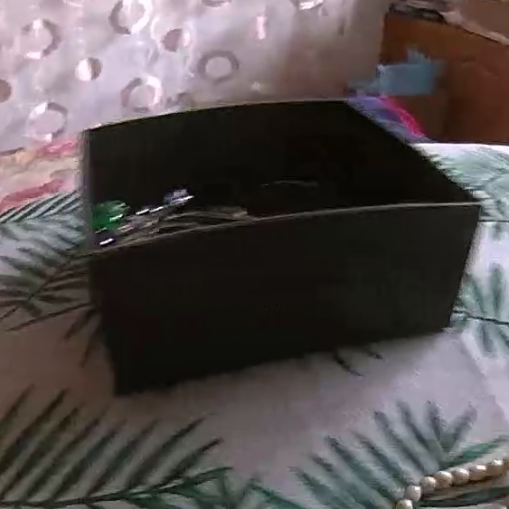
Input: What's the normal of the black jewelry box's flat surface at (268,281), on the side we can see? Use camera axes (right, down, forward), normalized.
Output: (0.27, 0.51, -0.82)
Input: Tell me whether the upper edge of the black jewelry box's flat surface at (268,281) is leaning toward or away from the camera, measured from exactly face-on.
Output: toward the camera
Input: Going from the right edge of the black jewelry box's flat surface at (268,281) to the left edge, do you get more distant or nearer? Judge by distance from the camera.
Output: nearer
